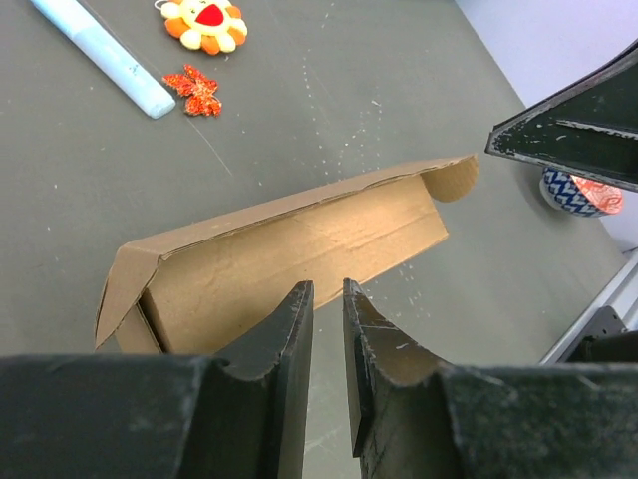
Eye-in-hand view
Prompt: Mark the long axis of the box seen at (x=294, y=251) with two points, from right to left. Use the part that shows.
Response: (x=483, y=179) and (x=89, y=328)

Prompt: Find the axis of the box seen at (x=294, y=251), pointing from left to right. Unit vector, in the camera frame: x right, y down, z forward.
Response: x=0.79, y=-0.30, z=0.54

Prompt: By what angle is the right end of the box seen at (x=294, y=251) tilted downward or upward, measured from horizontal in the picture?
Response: up by 21 degrees

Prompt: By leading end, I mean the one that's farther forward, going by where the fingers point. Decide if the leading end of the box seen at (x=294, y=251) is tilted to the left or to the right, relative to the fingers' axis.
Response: right

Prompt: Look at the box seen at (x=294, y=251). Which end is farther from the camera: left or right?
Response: right

